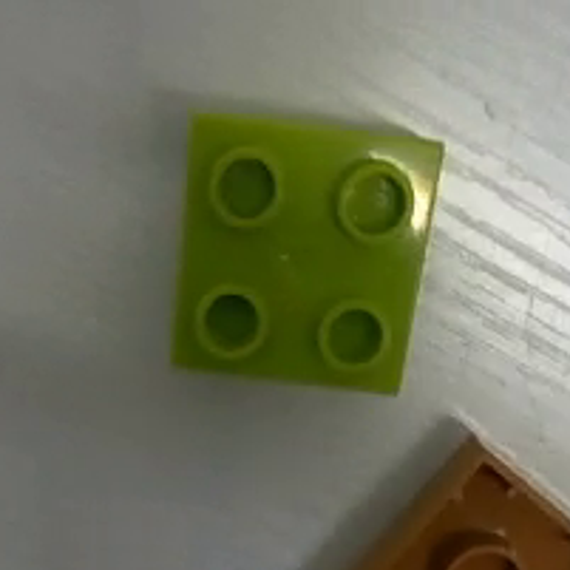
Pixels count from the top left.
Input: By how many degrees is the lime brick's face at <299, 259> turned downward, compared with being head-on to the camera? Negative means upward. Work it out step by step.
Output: Normal (right, down, forward): [0.02, 0.13, -0.99]
Result: 7
